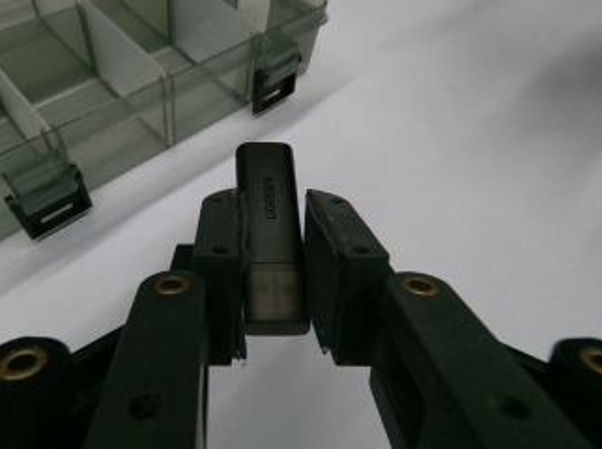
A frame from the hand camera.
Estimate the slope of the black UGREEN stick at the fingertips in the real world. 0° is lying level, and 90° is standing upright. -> 1 degree
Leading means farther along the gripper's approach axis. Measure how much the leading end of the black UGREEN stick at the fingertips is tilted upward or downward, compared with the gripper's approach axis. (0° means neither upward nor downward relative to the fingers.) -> 40 degrees upward
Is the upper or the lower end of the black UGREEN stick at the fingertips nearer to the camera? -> the lower end
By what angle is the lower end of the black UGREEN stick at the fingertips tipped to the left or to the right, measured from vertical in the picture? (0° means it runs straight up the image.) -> 6 degrees to the right
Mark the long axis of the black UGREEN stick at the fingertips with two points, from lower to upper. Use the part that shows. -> (281, 335) and (259, 141)
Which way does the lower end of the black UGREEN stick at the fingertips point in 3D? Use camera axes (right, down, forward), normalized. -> (0.14, 0.84, -0.53)
